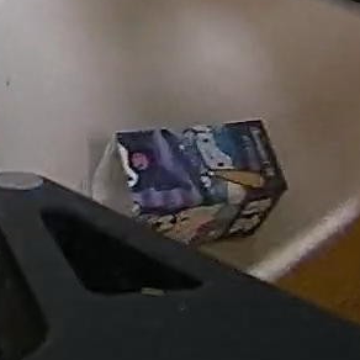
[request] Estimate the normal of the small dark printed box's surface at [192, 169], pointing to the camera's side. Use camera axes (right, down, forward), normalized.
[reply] x=0.40, y=-0.52, z=-0.75
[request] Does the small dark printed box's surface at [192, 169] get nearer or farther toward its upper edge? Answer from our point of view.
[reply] farther
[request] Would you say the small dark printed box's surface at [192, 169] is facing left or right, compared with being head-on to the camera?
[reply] right
